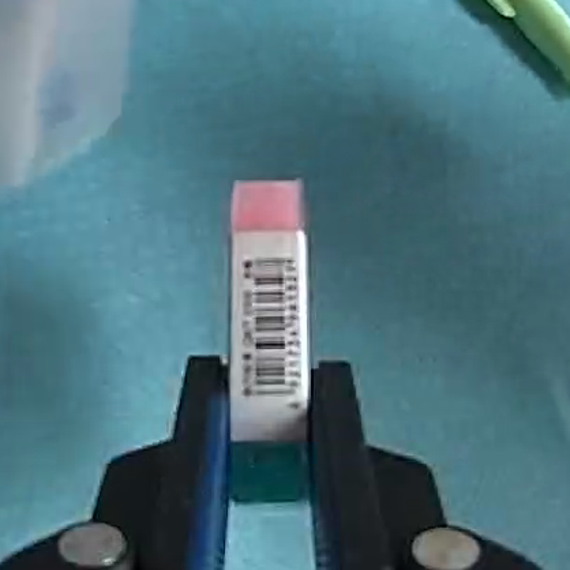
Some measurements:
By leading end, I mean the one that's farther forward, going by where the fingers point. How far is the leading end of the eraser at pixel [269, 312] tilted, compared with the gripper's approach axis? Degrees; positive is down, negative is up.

-52

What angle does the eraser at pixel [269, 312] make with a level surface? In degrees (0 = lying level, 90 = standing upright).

7 degrees.

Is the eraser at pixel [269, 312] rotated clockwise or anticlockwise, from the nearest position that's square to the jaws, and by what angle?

2 degrees anticlockwise.

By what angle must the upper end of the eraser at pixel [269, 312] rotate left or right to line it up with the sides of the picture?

Turn it 1 degree right.

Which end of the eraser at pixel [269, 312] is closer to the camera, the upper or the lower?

Lower.

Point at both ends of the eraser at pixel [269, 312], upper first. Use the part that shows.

[266, 180] and [271, 444]

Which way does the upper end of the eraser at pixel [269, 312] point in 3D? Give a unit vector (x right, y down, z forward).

[-0.02, -0.96, 0.27]

